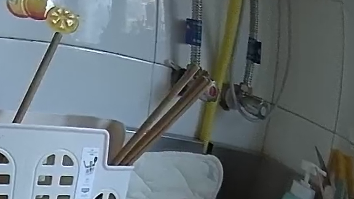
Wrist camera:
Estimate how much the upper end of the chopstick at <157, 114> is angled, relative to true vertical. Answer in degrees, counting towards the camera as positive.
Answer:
4
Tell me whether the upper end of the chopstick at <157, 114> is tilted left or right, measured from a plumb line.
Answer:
Right
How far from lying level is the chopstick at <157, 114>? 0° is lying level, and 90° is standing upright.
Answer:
60 deg
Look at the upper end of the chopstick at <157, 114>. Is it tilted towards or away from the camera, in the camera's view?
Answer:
Towards
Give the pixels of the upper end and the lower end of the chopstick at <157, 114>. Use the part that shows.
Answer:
<198, 65> and <113, 163>
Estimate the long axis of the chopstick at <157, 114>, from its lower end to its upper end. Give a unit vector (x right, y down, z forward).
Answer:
x=0.67, y=-0.74, z=-0.08
